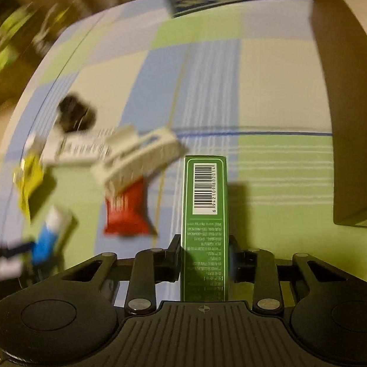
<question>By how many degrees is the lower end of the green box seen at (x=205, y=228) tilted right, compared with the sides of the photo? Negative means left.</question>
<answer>0</answer>
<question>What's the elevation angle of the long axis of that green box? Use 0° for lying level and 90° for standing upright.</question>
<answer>2 deg</answer>
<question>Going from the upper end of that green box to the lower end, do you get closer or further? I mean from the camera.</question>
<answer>closer</answer>
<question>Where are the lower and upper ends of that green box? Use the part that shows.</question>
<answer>(x=205, y=301) and (x=205, y=155)</answer>
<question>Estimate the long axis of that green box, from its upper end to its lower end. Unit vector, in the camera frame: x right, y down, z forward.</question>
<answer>(-0.04, 0.93, -0.36)</answer>
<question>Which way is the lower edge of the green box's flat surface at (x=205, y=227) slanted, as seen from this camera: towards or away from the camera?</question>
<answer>towards the camera</answer>
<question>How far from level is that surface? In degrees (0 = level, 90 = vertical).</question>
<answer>10 deg</answer>
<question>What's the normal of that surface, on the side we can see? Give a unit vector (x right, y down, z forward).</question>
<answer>(-0.09, -0.37, -0.93)</answer>
